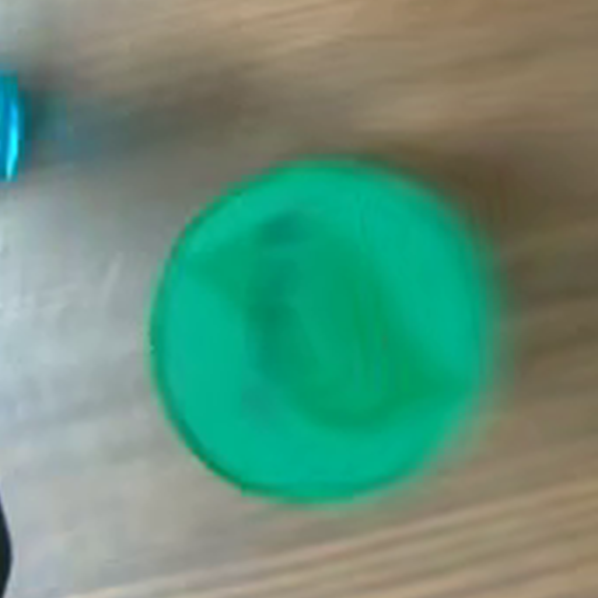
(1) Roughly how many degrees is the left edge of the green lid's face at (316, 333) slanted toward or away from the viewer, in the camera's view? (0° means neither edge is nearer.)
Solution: away from the viewer by 4 deg
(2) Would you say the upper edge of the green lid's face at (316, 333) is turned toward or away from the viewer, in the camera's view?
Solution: toward the viewer
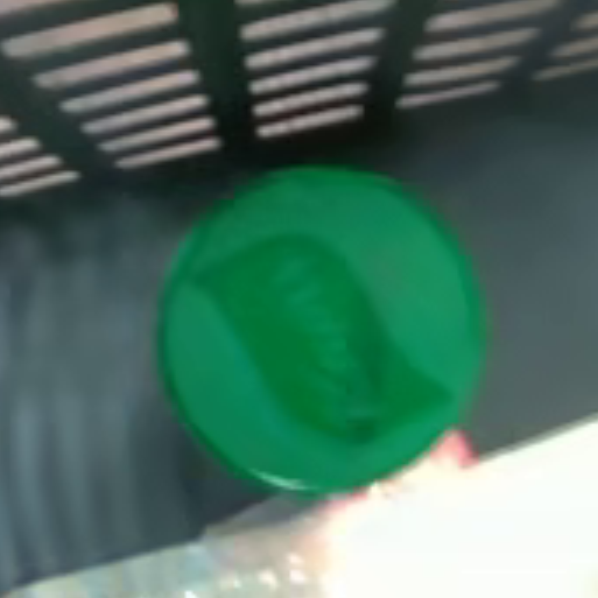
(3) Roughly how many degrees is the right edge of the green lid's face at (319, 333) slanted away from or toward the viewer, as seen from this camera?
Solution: away from the viewer by 1 deg
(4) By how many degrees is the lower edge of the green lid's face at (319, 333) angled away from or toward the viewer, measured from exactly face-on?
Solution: away from the viewer by 4 deg
